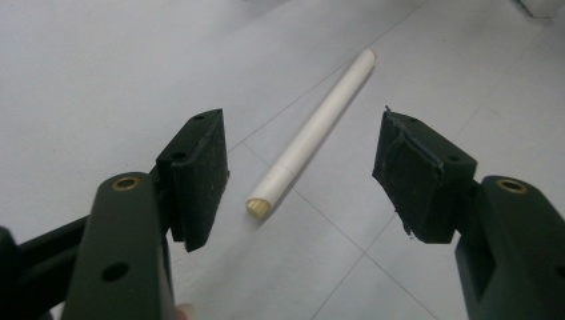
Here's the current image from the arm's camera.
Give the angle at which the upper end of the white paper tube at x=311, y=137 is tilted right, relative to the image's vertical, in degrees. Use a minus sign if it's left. 37
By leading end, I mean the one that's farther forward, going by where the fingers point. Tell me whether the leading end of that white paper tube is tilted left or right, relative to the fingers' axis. right
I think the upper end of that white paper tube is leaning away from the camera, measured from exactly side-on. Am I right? yes
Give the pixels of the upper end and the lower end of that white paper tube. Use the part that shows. x=374, y=53 and x=252, y=216
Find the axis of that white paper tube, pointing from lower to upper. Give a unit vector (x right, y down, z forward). x=0.54, y=-0.70, z=0.46
